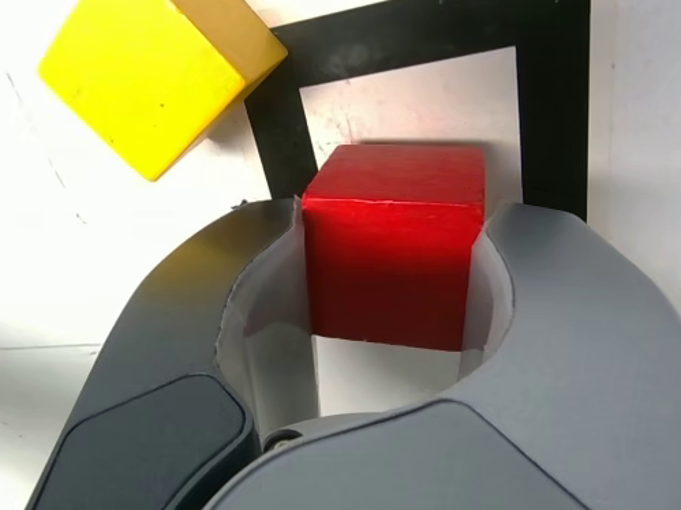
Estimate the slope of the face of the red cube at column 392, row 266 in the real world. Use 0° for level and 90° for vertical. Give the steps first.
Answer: Normal (right, down, forward): (-0.22, 0.41, -0.88)
Up: (-0.14, 0.51, -0.85)
Result: 7 degrees.
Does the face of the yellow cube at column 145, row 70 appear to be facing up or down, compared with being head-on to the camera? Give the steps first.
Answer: Normal (right, down, forward): (-0.14, 0.49, -0.86)
Result: Down.
